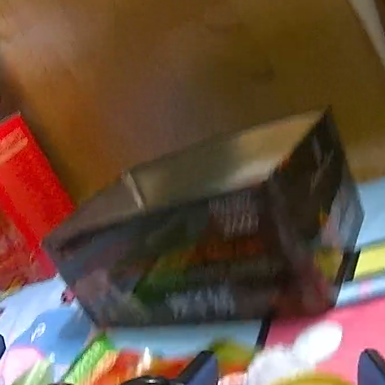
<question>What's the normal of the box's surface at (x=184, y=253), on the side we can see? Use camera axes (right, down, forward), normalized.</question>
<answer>x=-0.46, y=0.45, z=-0.77</answer>
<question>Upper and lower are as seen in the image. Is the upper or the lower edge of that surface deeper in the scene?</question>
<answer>Lower.</answer>
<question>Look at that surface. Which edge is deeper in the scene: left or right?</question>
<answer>Left.</answer>
